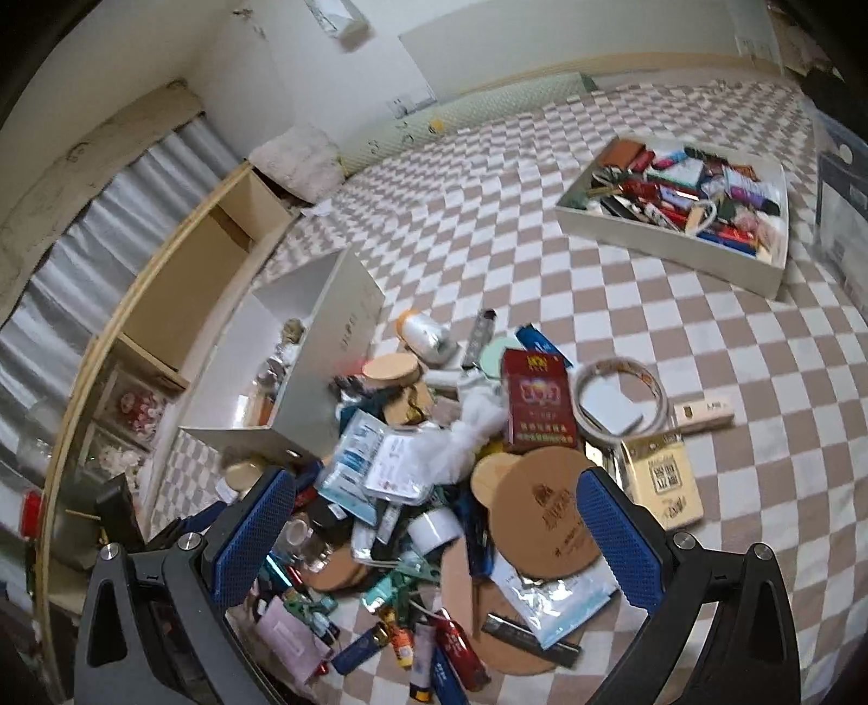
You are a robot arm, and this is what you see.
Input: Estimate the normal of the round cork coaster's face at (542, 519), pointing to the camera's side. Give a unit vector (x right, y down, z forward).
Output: (-0.04, -0.45, -0.89)
